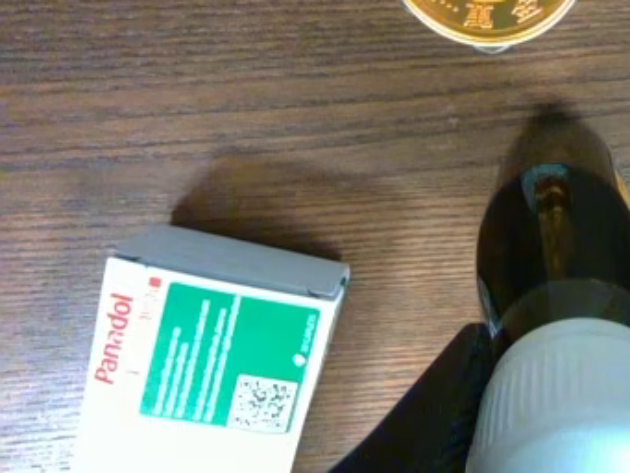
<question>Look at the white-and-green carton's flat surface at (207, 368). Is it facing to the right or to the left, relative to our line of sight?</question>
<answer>To the left.</answer>
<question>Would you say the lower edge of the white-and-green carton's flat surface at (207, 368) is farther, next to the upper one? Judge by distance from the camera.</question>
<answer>Yes.</answer>
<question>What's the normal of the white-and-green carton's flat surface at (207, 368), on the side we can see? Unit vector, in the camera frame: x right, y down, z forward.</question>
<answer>[-0.24, 0.31, -0.92]</answer>
